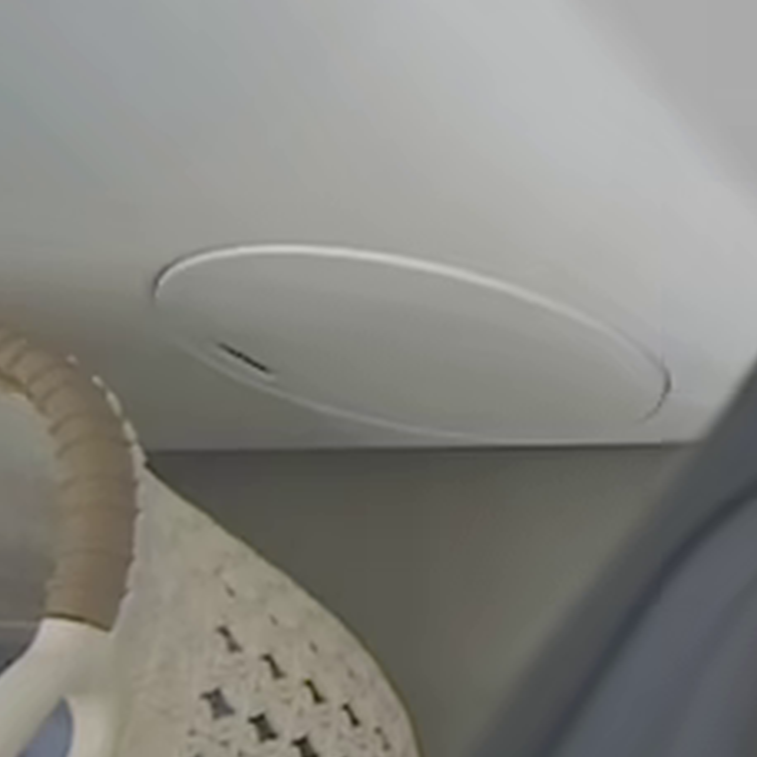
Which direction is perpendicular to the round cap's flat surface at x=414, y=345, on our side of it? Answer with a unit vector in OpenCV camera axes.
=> [-0.29, 0.90, -0.32]
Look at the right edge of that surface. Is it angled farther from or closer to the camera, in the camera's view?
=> Closer
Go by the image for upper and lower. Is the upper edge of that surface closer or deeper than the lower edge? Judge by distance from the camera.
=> Closer
